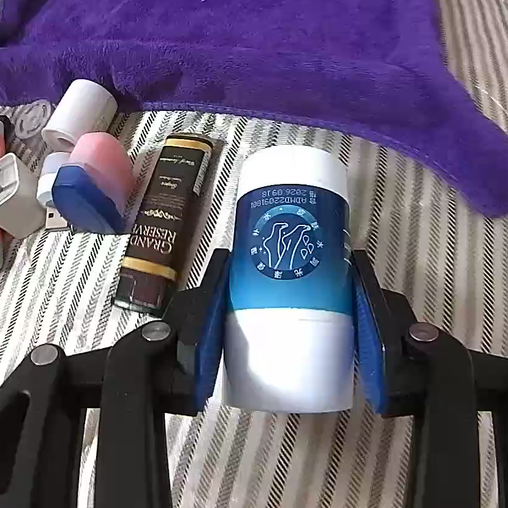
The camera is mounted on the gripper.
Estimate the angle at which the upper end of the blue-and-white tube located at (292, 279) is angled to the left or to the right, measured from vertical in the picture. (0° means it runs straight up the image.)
to the right by 1 deg

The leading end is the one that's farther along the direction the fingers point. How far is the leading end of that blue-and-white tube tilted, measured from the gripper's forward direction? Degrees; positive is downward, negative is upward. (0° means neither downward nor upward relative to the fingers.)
-47

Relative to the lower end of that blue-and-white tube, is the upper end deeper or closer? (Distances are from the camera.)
deeper

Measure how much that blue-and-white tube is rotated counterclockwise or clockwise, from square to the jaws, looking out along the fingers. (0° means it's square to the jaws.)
clockwise by 1 deg

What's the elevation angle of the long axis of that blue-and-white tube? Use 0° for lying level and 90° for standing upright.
4 deg

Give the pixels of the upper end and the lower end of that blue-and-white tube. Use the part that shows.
(294, 145) and (289, 412)

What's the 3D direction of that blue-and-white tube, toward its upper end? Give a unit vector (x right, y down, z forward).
(0.05, -0.97, 0.24)

